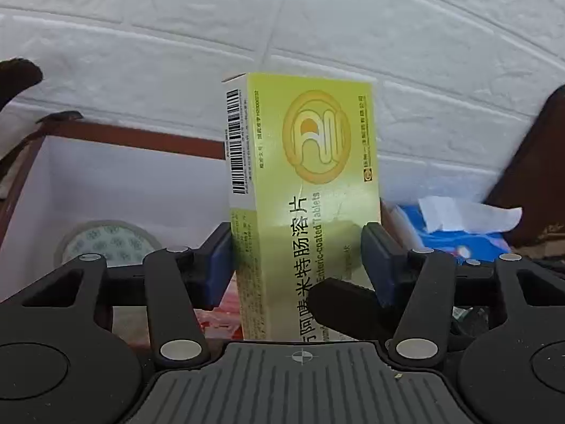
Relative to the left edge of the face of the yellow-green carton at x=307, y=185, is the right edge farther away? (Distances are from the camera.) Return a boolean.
True
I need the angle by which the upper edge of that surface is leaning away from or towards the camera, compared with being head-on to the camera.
Towards the camera by 4°.
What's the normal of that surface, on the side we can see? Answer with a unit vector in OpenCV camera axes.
(0.50, 0.12, -0.86)
